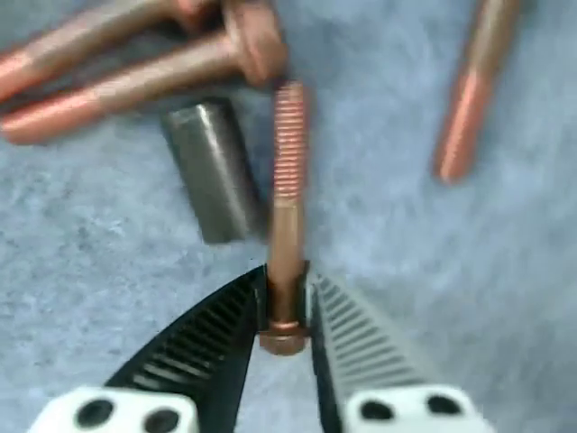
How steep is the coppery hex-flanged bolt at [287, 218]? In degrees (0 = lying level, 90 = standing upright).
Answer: 2°.
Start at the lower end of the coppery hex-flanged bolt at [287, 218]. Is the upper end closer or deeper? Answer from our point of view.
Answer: Closer.
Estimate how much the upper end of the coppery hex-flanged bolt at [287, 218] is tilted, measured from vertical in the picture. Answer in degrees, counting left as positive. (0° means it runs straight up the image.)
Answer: -2
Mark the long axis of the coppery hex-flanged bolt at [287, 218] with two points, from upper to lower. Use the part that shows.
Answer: [291, 81] and [283, 355]
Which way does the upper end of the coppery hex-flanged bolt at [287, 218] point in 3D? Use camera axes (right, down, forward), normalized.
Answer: (0.03, -0.90, -0.43)
